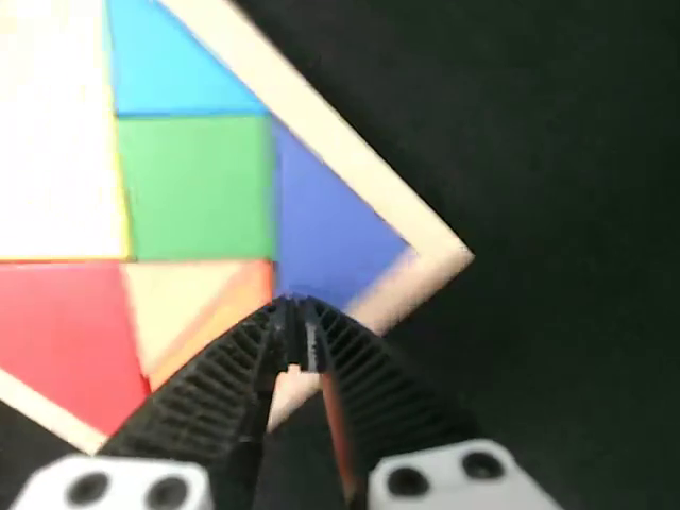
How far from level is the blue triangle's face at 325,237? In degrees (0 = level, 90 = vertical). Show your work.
Normal (right, down, forward): x=0.01, y=0.37, z=-0.93
Up: x=0.02, y=0.34, z=-0.94
Result: 2 degrees.
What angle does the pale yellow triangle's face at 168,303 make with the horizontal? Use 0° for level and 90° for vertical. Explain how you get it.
Normal (right, down, forward): x=0.03, y=0.36, z=-0.93
Up: x=0.02, y=0.34, z=-0.94
Result: 1 degree.
